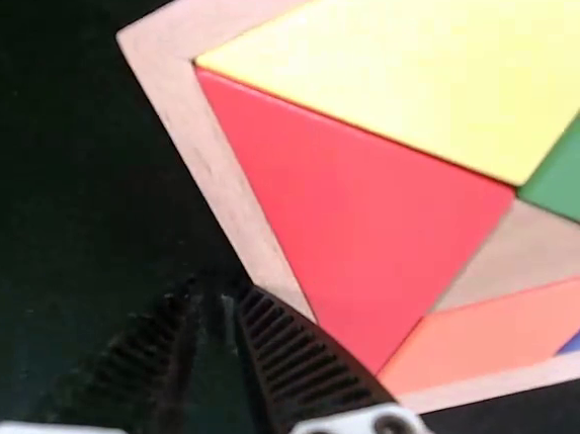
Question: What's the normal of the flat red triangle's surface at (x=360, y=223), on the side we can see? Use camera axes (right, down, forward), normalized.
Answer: x=0.07, y=0.49, z=-0.87

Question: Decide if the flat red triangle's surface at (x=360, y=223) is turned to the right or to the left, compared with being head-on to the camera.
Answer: to the right

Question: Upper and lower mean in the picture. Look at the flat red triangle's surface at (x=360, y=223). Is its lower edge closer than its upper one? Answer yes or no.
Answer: no

